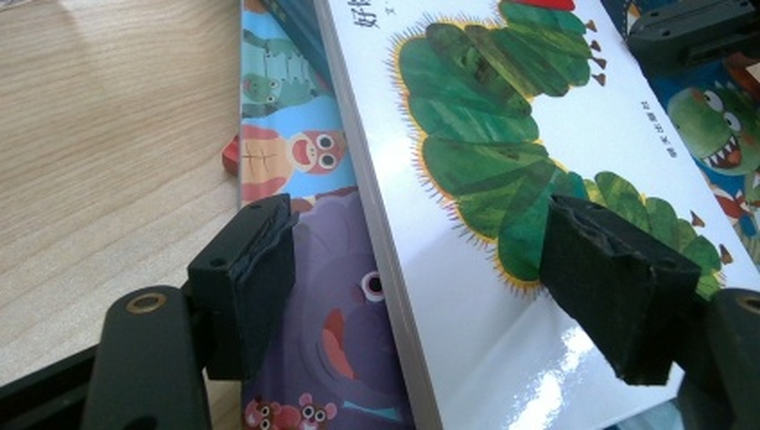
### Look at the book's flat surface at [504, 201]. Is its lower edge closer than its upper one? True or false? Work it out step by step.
Normal (right, down, forward): x=0.28, y=-0.36, z=-0.89
Result: True

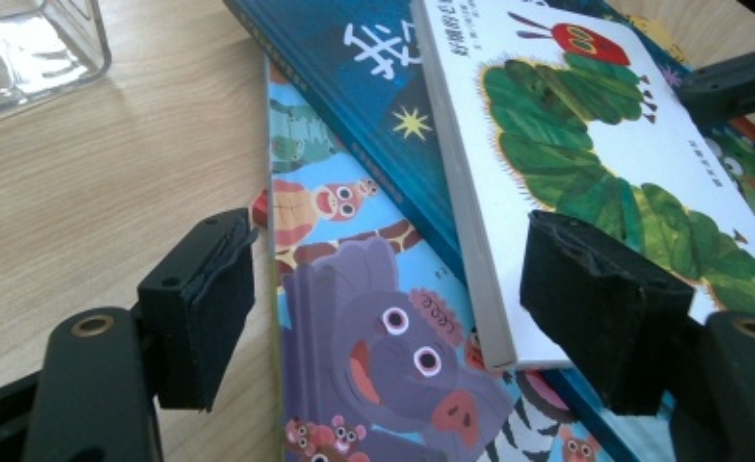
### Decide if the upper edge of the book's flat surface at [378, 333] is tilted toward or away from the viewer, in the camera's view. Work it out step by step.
Normal (right, down, forward): x=0.30, y=-0.46, z=-0.83
Result: Away

